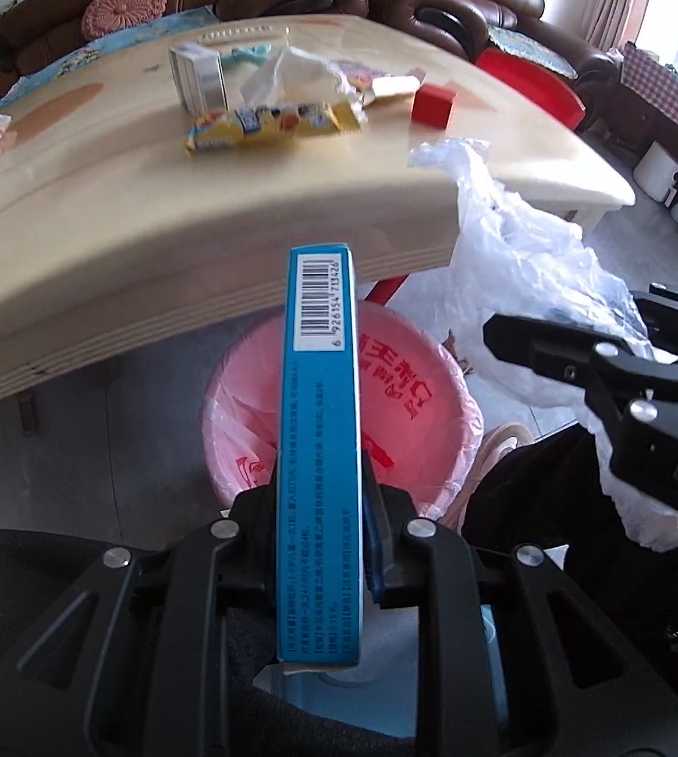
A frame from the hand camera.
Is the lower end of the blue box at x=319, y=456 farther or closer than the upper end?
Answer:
Closer
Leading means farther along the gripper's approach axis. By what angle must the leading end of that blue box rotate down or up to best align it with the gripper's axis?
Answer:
Turn it 50° down
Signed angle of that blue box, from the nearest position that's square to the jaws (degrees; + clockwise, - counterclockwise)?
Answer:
0
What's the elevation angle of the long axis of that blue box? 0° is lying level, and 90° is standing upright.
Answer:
0°
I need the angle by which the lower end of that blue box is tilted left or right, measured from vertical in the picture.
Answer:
0°
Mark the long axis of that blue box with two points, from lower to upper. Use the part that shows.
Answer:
x=318, y=666 and x=321, y=244
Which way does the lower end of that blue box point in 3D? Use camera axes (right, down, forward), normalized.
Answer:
(0.01, 0.91, -0.41)
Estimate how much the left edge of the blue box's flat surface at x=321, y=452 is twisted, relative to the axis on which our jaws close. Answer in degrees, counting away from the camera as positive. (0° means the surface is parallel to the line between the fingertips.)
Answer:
4
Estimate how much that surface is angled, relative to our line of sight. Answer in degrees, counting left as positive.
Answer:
4
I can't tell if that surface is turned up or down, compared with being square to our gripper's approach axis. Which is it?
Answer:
Up
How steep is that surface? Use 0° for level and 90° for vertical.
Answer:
6°
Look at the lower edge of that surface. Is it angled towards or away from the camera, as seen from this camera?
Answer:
Towards
